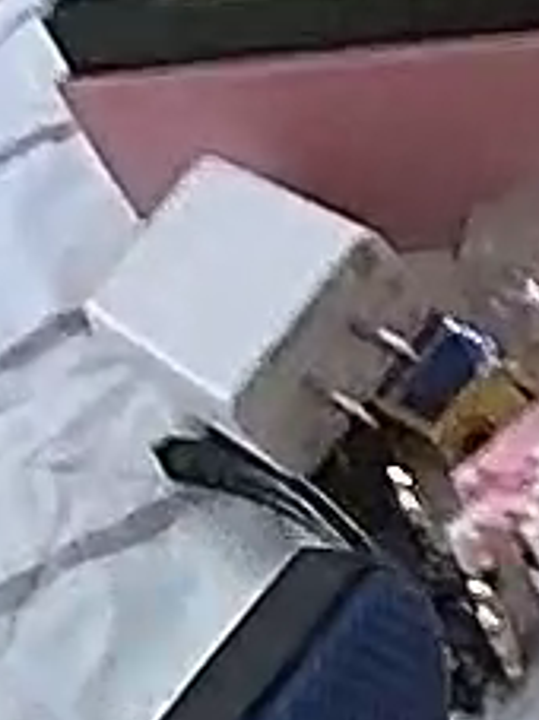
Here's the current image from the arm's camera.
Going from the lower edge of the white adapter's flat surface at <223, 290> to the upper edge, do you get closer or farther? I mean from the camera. Farther.
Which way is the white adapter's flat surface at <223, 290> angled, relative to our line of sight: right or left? Left.
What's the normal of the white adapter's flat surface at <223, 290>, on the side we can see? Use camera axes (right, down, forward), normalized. [-0.55, -0.56, -0.62]
